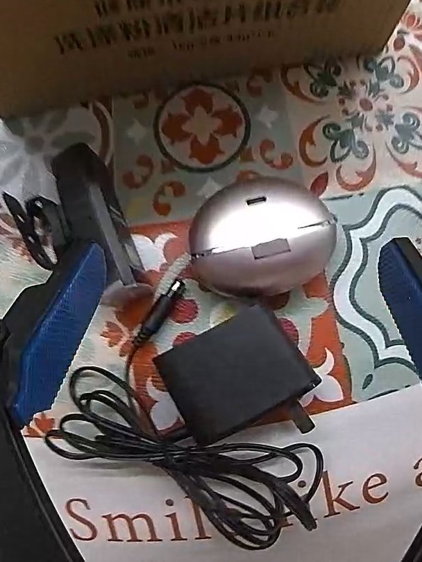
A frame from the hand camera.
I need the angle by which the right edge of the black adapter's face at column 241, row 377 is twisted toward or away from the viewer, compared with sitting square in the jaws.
1 deg toward
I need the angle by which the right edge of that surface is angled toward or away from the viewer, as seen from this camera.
0 deg
